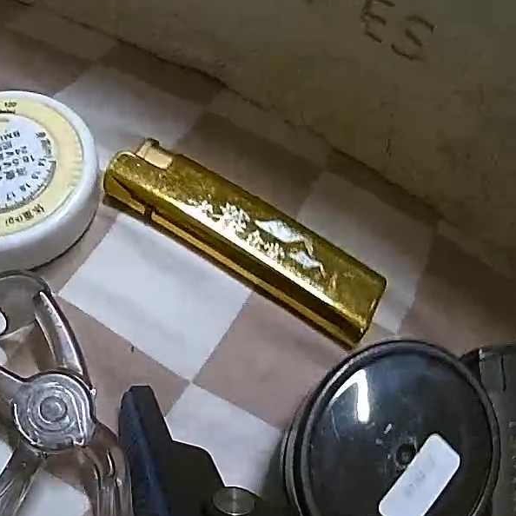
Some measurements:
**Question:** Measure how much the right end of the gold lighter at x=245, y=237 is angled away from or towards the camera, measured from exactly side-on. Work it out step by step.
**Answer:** Ends: right x=371, y=323; left x=114, y=156
Axis, left to right (right, down, forward): (0.84, 0.54, -0.02)
Result: 4° towards.

